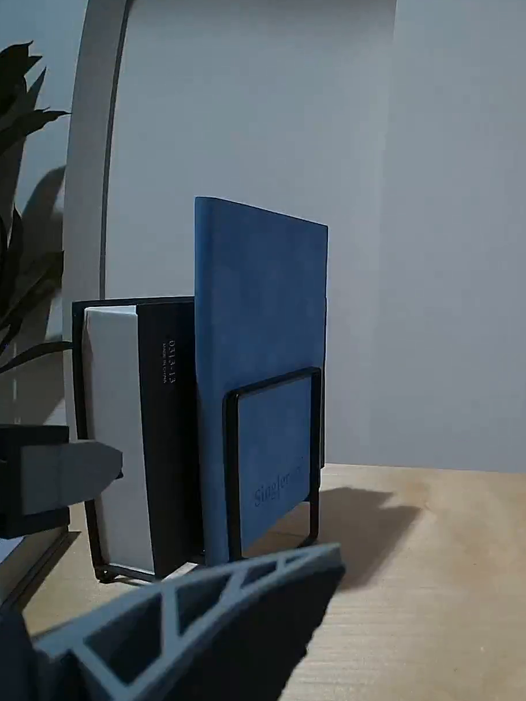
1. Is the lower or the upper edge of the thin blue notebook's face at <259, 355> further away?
Lower
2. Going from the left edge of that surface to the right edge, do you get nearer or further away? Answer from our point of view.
Further away
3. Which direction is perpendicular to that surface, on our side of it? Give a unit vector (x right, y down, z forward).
[0.88, 0.08, -0.47]
